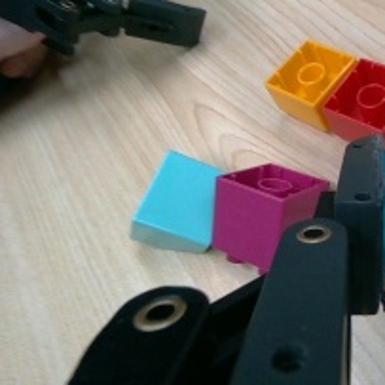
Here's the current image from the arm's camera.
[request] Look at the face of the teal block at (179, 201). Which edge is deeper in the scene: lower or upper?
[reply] The upper edge
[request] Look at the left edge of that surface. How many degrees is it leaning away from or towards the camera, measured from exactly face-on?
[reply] Towards the camera by 5°
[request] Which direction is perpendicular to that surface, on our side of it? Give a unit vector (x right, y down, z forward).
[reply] x=0.10, y=-0.24, z=-0.96
